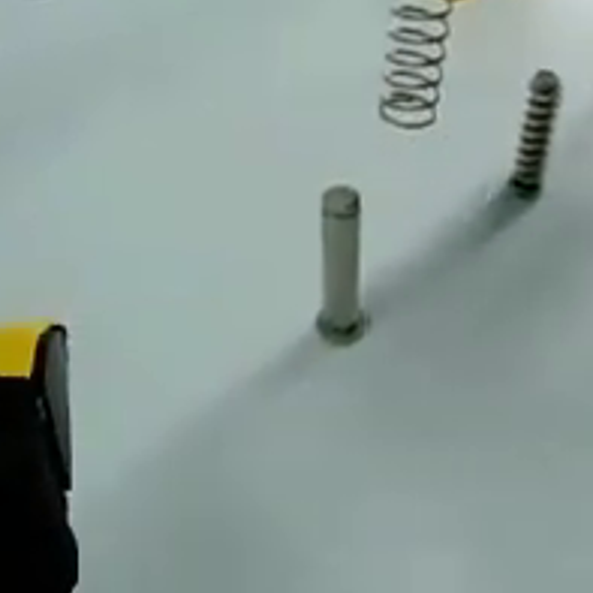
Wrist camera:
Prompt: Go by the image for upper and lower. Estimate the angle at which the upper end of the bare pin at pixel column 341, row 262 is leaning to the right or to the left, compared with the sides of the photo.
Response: to the left by 1°

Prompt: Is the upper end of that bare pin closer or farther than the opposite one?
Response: closer

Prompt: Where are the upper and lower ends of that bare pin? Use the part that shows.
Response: column 340, row 184 and column 342, row 338

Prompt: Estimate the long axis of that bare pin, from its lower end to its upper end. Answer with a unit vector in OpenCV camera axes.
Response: (-0.04, -0.66, -0.75)

